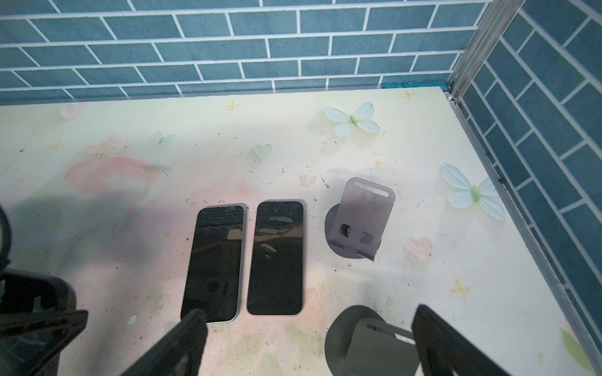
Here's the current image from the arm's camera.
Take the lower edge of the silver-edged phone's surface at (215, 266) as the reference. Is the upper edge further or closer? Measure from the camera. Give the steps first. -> Normal (right, down, forward): x=-0.02, y=-0.51, z=-0.86
Result: Further
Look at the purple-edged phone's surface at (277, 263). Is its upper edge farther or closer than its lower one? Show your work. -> Normal (right, down, forward): x=-0.06, y=-0.51, z=-0.86
Result: Farther
